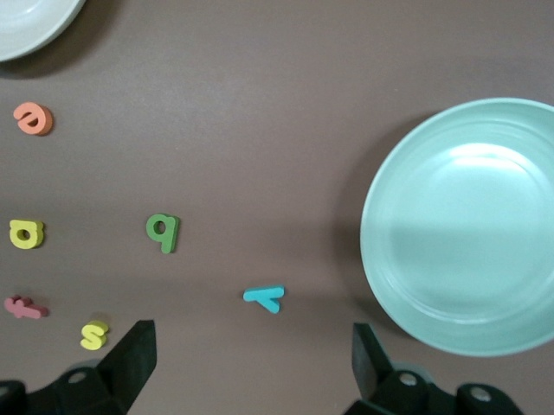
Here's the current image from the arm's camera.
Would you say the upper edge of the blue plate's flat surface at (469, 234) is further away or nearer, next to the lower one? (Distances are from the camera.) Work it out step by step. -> Normal (right, down, forward): (-0.03, 0.13, -0.99)
Result: nearer
